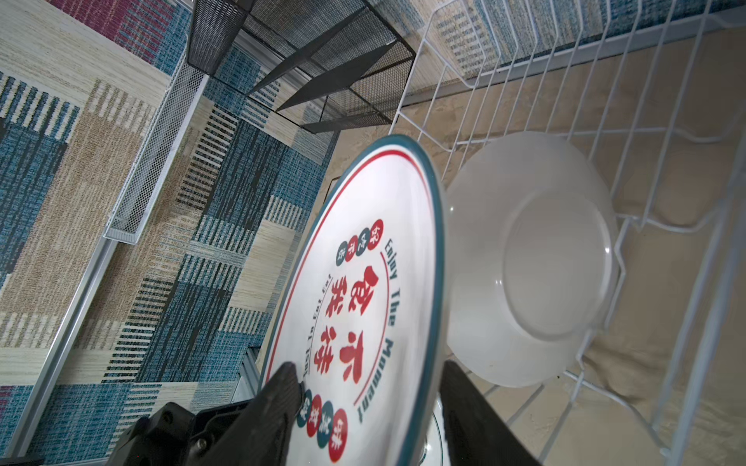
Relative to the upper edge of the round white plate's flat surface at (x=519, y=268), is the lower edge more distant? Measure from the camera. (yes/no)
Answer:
yes
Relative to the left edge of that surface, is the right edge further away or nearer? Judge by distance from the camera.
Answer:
further away
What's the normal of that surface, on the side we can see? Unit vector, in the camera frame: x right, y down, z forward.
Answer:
x=0.31, y=0.08, z=-0.95
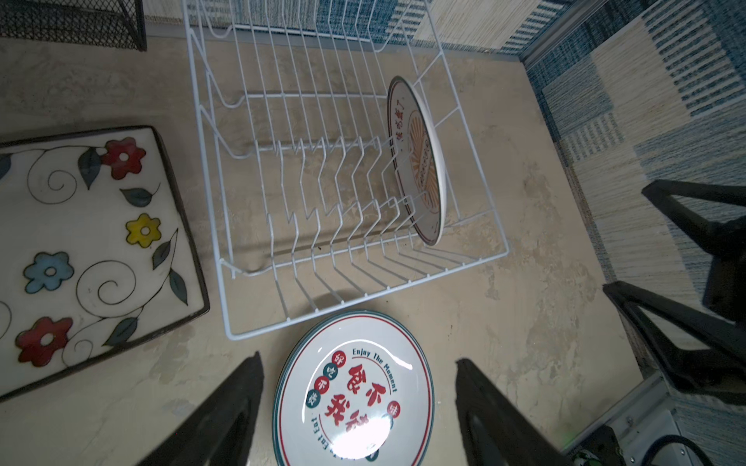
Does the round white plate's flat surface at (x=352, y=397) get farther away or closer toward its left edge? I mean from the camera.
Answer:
closer
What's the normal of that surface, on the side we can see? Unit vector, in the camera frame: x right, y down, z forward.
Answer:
x=0.41, y=-0.21, z=-0.89
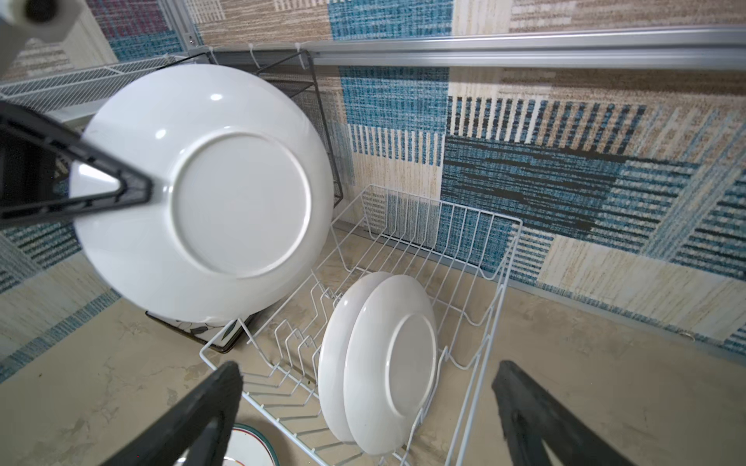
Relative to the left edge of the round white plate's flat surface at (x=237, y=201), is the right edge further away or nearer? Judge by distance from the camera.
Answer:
further away
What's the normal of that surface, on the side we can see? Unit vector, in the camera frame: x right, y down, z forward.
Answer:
x=0.64, y=0.15, z=-0.75
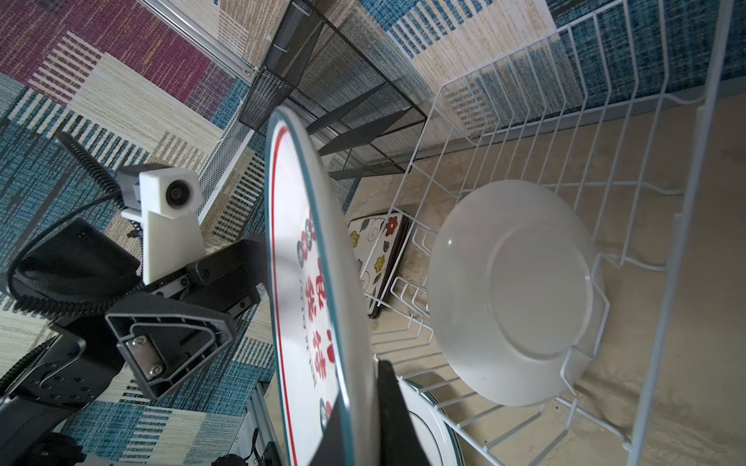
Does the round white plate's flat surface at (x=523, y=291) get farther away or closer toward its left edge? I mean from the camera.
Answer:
closer
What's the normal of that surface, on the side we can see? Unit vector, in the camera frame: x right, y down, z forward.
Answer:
x=0.24, y=-0.08, z=-0.97
